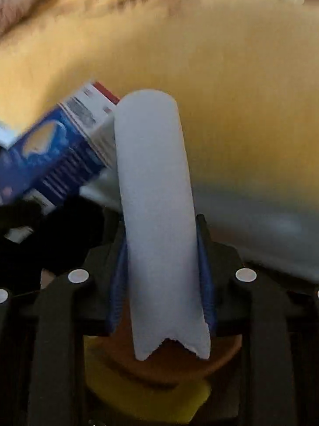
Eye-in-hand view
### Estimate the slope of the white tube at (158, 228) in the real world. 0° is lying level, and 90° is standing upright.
9°

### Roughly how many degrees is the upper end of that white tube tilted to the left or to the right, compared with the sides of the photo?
6° left

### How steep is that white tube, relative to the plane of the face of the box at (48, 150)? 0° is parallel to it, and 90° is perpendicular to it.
15°

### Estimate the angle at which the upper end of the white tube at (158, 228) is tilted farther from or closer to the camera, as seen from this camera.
8° farther

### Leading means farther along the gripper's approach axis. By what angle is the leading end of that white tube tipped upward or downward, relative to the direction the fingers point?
55° up

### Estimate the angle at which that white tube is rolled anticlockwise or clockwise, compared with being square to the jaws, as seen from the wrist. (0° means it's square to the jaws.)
8° anticlockwise

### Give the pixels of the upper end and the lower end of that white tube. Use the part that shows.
(144, 90) and (174, 363)

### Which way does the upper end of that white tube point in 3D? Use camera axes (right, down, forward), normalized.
(-0.11, -0.98, 0.16)

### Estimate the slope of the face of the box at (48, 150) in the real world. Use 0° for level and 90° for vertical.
6°

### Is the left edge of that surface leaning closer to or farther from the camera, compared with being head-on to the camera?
Farther

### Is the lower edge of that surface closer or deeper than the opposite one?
Closer

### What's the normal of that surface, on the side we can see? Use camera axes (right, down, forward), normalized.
(-0.27, -0.37, -0.89)

